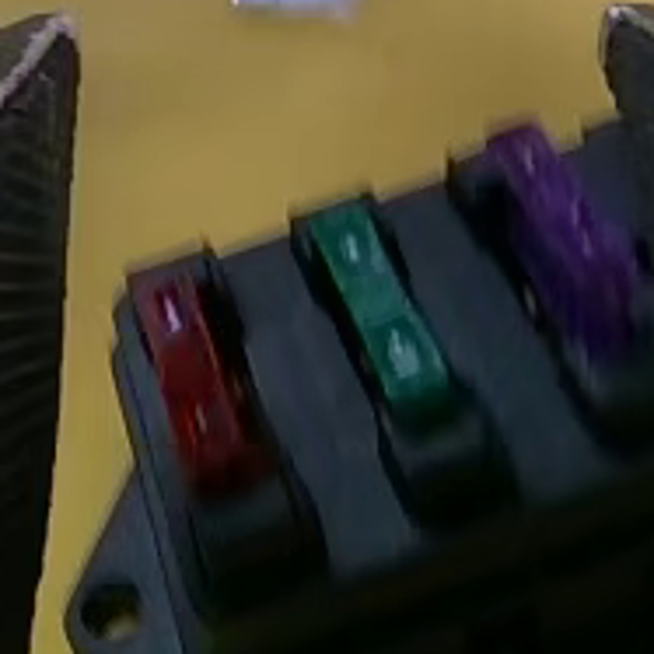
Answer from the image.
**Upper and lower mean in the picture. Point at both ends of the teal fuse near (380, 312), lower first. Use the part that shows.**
(435, 419) and (328, 208)

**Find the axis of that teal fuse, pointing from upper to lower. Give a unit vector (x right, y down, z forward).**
[0.29, 0.64, -0.71]

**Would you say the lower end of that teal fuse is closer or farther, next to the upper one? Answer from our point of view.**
Closer.

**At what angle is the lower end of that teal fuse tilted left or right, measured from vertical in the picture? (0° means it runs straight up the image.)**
Right by 27 degrees.

